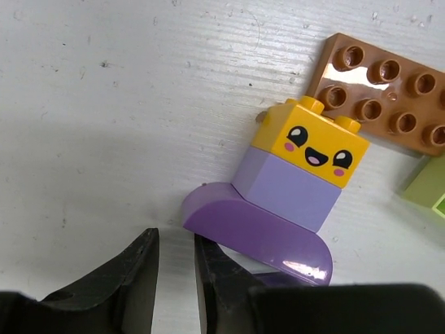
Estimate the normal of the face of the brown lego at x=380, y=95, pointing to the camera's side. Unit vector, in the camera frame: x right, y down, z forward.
(0.13, 0.14, -0.98)

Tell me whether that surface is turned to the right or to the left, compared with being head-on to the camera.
To the right

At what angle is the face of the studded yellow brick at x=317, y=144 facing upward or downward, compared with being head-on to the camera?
5° downward

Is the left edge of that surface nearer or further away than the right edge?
Nearer

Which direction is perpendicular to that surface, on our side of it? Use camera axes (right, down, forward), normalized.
(0.13, 0.14, -0.98)

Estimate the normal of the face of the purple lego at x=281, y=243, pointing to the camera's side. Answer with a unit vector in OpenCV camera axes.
(0.11, 0.15, -0.98)

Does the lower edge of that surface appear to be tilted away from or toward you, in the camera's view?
Away from me

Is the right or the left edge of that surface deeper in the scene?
The right edge

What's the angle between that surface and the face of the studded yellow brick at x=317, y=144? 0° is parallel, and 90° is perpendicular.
1°

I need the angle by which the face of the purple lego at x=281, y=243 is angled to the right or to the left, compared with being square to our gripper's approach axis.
0°

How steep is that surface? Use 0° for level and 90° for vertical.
2°

